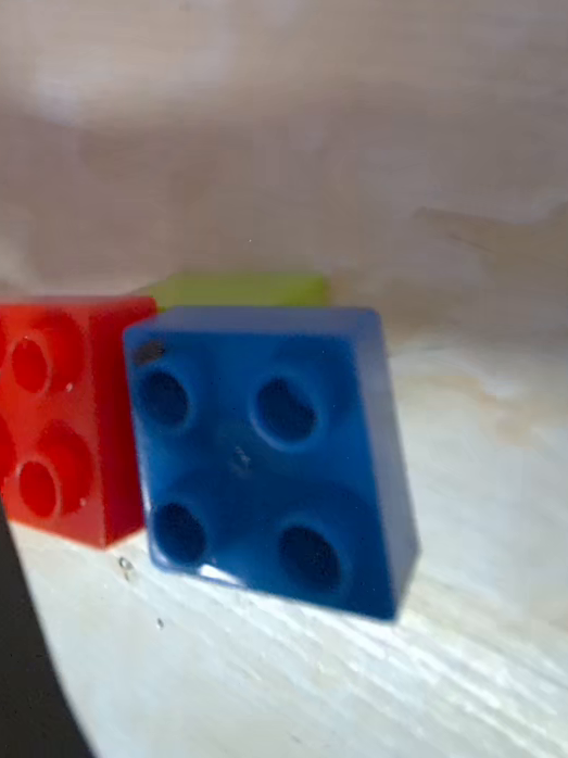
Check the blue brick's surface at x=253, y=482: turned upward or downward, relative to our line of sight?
down
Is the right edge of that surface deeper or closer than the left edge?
closer
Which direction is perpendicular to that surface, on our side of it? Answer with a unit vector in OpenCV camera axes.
x=-0.25, y=0.27, z=-0.93
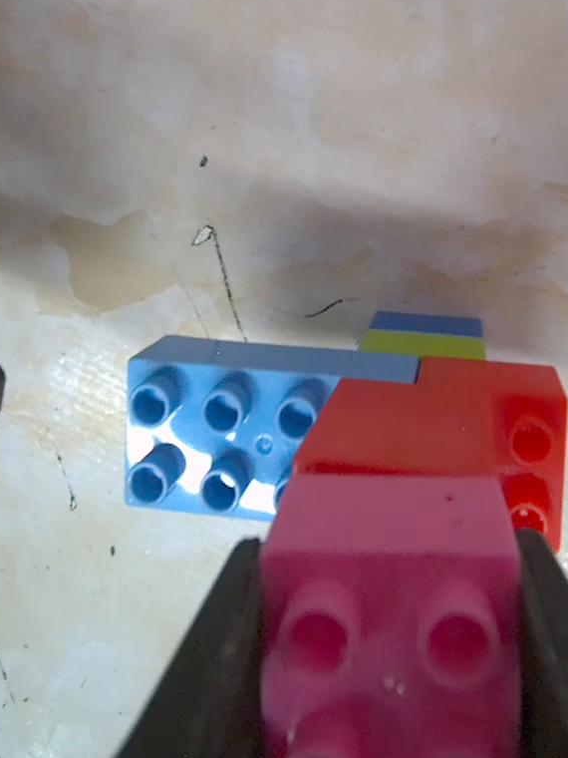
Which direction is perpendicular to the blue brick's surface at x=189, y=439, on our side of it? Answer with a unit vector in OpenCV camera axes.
x=-0.29, y=0.30, z=-0.91
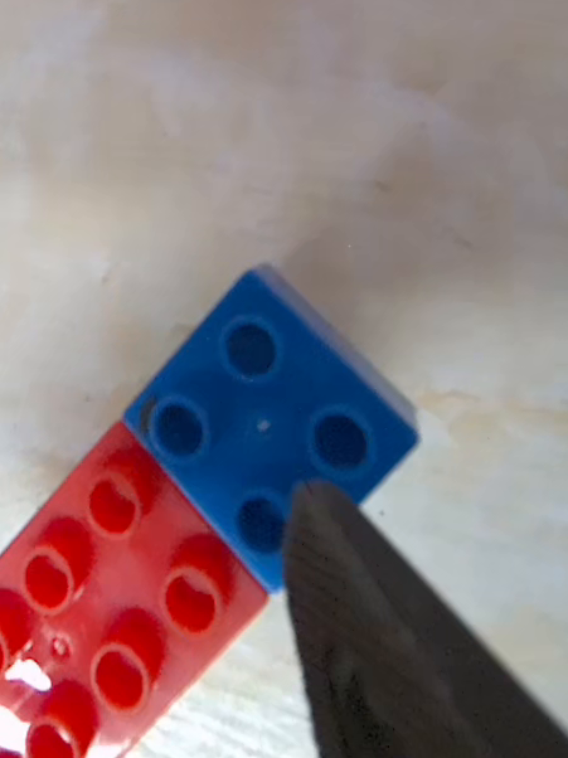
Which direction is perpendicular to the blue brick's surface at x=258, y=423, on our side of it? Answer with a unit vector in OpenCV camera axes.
x=-0.05, y=0.14, z=-0.99
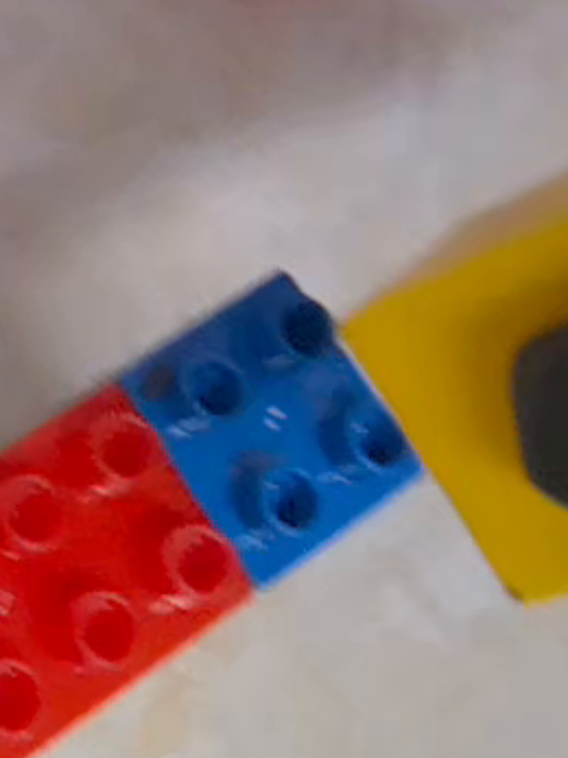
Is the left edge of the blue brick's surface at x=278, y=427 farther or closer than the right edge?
closer
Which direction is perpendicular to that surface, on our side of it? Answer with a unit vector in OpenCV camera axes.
x=0.52, y=-0.25, z=-0.81
